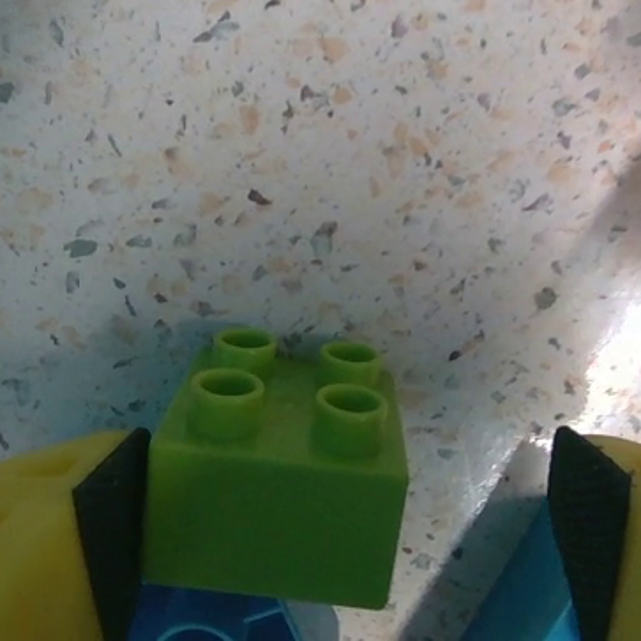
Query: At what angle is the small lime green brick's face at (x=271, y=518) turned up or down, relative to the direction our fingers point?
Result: 17 deg up
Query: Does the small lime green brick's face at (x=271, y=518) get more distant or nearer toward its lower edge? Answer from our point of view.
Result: more distant
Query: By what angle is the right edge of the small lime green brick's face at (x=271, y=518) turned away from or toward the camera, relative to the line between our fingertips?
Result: 2 deg away
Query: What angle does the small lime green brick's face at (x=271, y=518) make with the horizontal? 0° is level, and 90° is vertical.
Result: 1 deg
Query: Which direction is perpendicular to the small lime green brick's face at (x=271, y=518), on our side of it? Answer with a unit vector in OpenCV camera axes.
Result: (-0.02, 0.32, -0.95)
